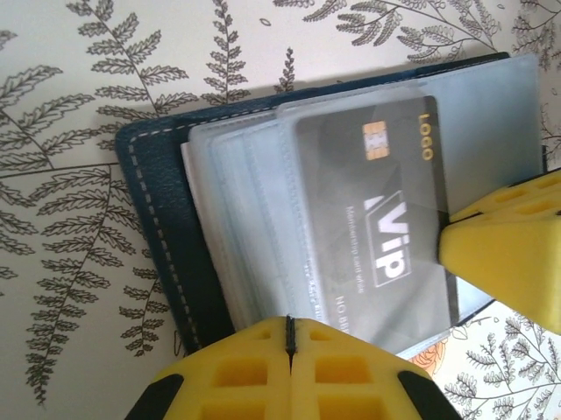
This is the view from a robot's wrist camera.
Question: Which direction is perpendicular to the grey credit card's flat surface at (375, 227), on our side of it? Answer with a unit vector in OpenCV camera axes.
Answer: (0.42, 0.10, -0.90)

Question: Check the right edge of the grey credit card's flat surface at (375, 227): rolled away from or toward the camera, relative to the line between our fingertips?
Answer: away

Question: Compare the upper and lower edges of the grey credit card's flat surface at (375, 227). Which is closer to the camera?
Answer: upper

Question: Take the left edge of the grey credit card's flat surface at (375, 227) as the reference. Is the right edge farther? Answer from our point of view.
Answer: yep

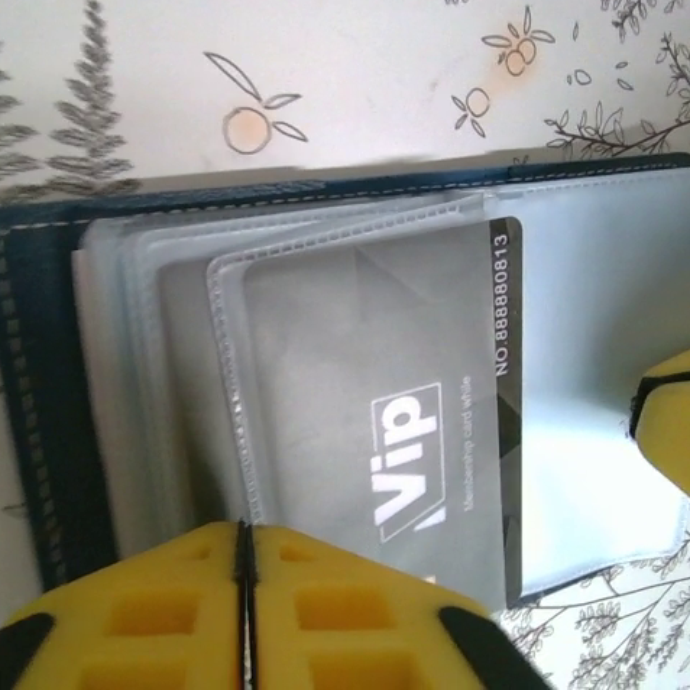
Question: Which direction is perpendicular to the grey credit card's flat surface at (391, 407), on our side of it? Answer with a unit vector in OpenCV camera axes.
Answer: (0.53, 0.21, -0.82)

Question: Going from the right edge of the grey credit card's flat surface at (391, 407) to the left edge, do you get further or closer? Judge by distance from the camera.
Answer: closer

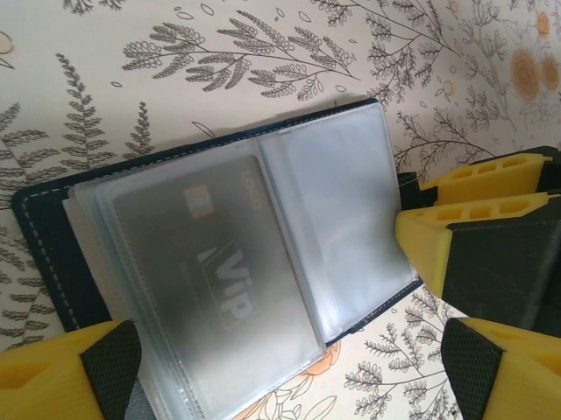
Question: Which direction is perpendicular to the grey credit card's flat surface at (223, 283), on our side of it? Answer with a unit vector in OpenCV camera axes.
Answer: (0.47, -0.02, -0.88)

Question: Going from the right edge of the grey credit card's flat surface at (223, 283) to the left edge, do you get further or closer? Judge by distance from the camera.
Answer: closer

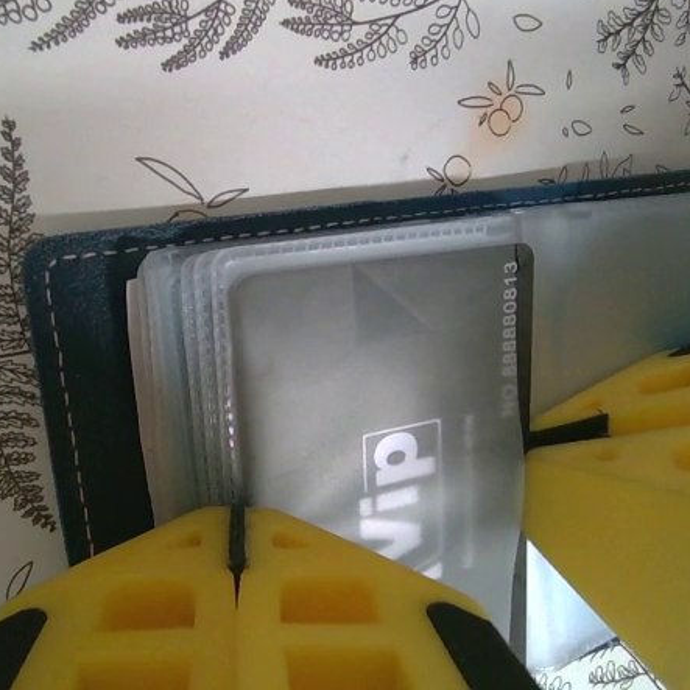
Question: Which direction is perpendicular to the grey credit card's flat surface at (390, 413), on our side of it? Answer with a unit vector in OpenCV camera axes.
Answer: (0.48, 0.15, -0.86)

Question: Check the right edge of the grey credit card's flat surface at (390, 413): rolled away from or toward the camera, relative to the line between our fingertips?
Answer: away

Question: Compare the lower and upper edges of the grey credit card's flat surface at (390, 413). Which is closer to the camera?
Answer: upper

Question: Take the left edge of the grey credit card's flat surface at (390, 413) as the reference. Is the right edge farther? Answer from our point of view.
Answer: yep

